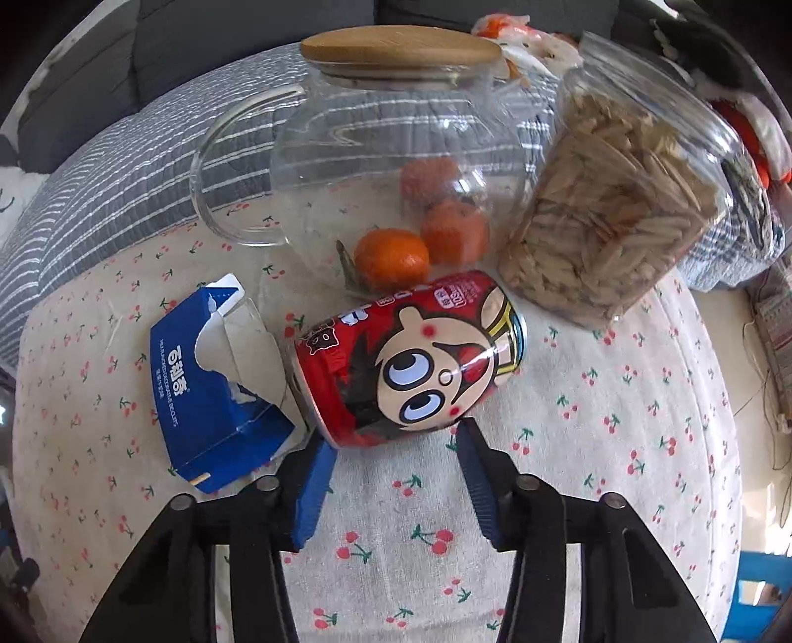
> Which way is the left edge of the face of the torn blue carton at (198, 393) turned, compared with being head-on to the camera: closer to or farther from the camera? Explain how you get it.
Normal (right, down, forward): [-0.11, -0.45, -0.88]
Result: Farther from the camera
